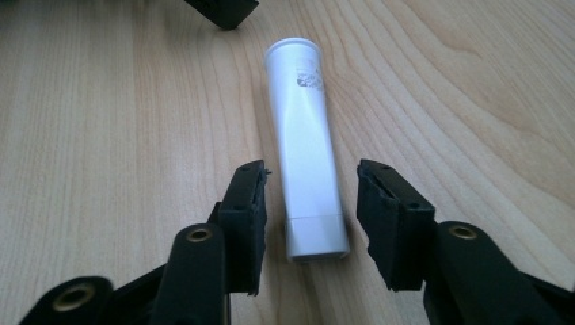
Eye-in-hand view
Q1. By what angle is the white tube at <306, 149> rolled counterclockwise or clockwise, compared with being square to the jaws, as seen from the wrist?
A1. 9° CCW.

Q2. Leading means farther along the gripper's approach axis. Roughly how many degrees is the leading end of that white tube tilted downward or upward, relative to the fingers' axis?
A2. 47° up.

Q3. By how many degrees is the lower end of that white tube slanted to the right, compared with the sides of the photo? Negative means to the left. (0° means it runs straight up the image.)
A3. 9

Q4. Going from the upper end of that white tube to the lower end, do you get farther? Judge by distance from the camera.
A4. Nope.

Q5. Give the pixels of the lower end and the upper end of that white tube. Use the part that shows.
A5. <323, 257> and <289, 38>

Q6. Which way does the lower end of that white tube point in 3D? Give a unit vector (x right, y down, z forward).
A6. x=0.11, y=0.90, z=-0.42

